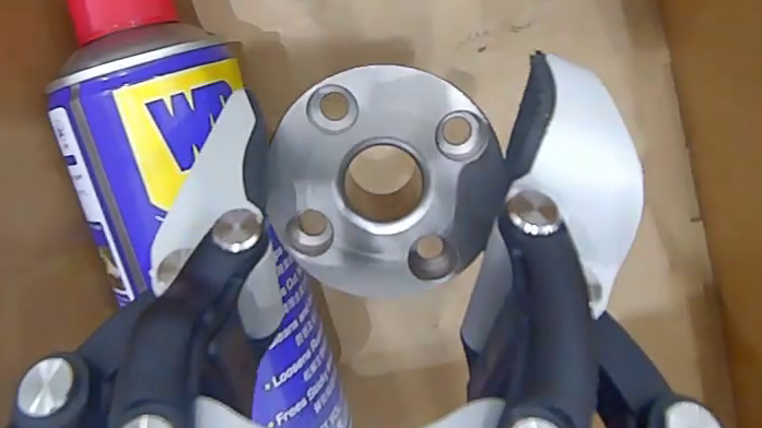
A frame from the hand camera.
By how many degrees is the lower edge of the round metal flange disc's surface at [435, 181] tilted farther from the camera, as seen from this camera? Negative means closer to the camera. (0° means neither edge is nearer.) 7
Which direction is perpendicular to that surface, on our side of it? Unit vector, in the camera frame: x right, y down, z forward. [-0.03, 0.19, -0.98]
